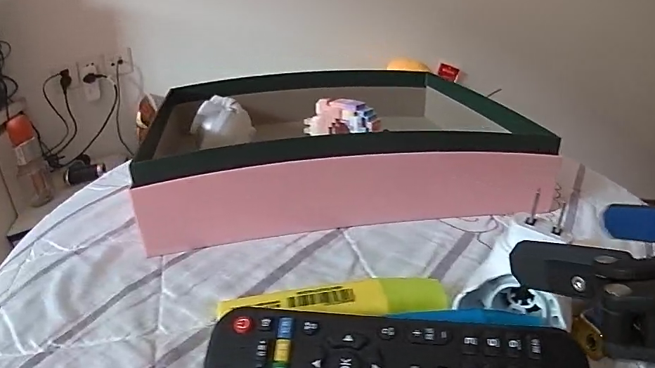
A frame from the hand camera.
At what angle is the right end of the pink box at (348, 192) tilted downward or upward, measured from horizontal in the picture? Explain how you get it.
Ends: right (563, 184); left (135, 226)
Result: up by 6°

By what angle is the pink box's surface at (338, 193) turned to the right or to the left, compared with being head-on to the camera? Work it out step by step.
Normal (right, down, forward): x=0.22, y=0.37, z=-0.90
Result: right by 15°

